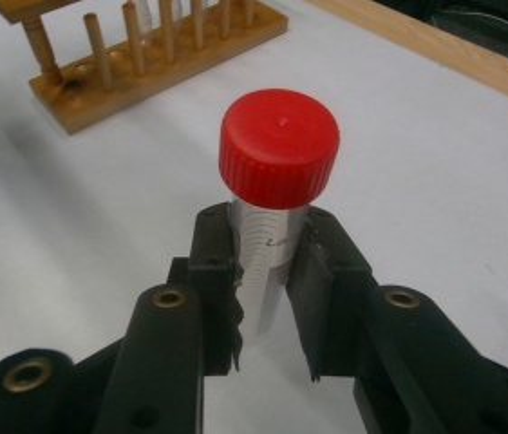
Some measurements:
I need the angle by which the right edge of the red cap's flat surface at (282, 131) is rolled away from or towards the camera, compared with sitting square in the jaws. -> Towards by 2 degrees.
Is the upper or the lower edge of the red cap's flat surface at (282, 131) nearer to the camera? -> Lower.
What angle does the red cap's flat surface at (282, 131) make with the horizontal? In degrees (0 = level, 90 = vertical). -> 4 degrees.
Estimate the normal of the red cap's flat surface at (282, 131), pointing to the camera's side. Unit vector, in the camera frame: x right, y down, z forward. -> [0.03, -0.54, -0.84]
